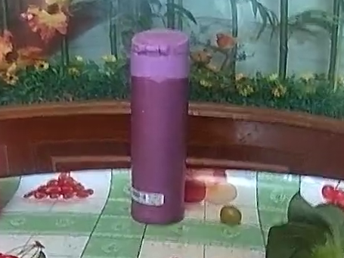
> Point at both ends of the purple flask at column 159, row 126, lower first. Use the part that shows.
column 157, row 224 and column 161, row 29
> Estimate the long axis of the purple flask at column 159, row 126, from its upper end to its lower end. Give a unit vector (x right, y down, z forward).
[-0.04, 0.97, 0.25]
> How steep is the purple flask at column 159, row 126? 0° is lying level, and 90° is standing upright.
88°
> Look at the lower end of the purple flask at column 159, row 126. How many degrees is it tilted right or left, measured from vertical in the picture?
1° left
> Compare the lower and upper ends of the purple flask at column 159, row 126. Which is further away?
lower
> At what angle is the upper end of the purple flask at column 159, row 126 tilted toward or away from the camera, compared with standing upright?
1° away
